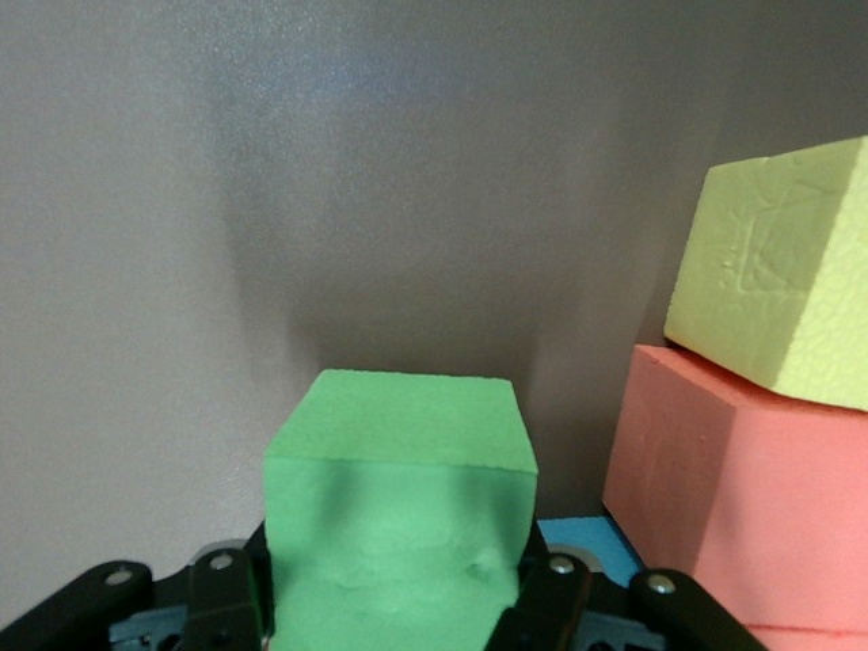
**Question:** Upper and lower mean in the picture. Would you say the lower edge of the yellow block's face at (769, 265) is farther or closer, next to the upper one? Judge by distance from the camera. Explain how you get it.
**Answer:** Normal (right, down, forward): x=-0.98, y=-0.19, z=-0.08
Result: Closer.

